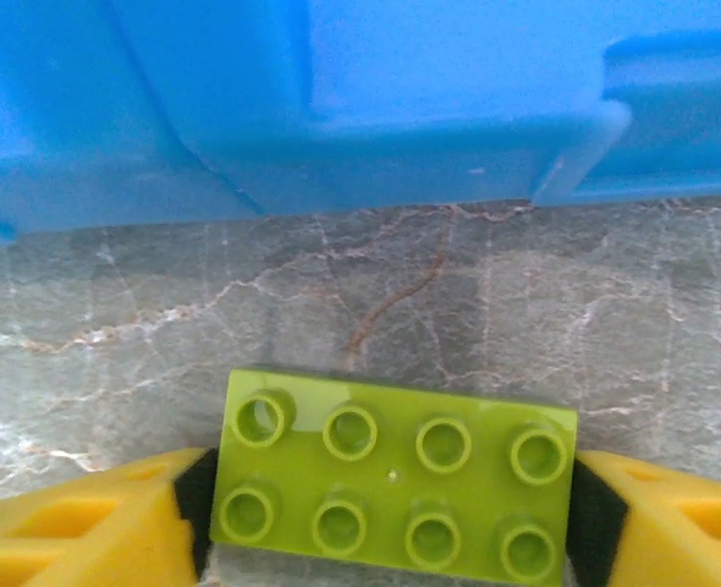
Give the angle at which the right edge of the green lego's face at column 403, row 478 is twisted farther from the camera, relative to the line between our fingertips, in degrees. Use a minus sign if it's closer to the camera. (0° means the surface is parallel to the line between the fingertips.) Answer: -1
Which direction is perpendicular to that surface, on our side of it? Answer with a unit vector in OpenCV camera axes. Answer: (-0.10, -0.08, -0.99)
